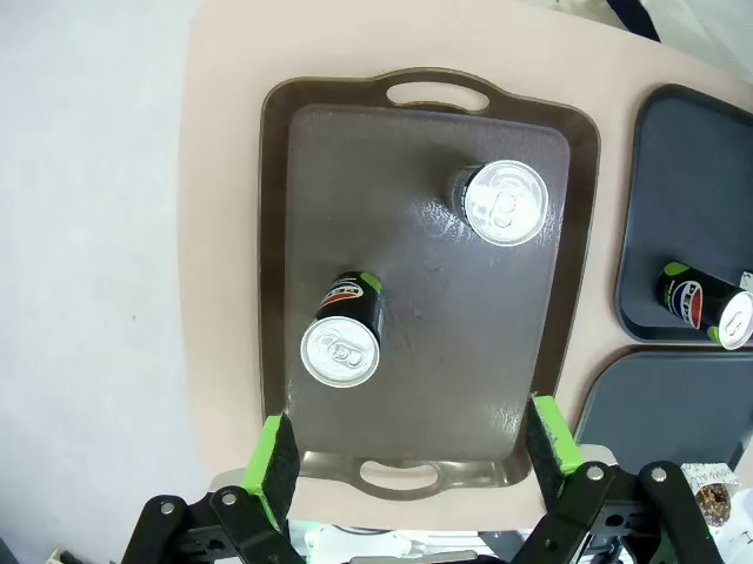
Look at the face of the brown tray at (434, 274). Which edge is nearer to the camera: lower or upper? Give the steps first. Normal (right, down, forward): x=-0.04, y=0.28, z=-0.96
Result: Upper.
